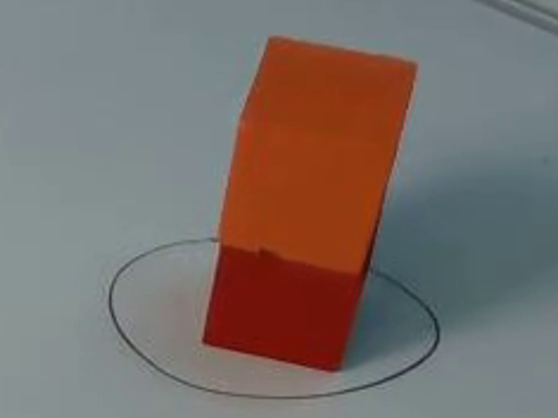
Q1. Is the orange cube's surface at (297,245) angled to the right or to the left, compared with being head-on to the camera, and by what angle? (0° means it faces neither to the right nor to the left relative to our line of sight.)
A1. 13° left

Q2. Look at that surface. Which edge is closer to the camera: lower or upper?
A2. upper

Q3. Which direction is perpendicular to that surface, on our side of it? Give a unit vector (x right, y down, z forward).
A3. [-0.18, 0.59, -0.78]

